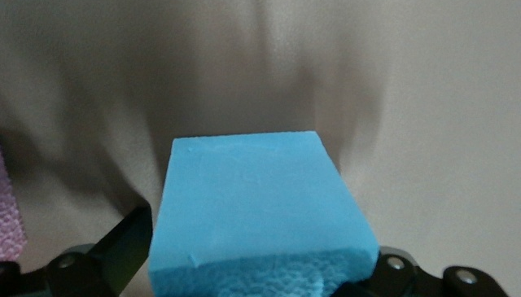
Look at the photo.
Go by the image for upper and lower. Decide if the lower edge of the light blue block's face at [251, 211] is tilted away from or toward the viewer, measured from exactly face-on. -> toward the viewer
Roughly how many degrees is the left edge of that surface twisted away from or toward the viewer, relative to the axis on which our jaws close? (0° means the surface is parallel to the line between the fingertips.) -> 3° toward the viewer
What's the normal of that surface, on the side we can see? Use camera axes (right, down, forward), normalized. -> x=0.03, y=-0.80, z=-0.59
